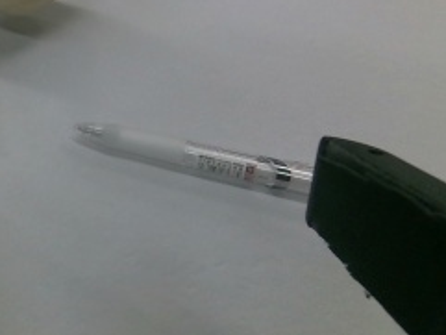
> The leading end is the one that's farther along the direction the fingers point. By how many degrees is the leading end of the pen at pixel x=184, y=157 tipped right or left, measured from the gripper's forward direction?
65° left
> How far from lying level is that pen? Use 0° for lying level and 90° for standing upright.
2°
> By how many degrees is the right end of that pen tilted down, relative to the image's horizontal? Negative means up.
13
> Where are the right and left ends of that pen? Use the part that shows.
x=310, y=187 and x=73, y=131
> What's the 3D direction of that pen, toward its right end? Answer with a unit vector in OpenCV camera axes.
x=0.97, y=0.23, z=-0.05
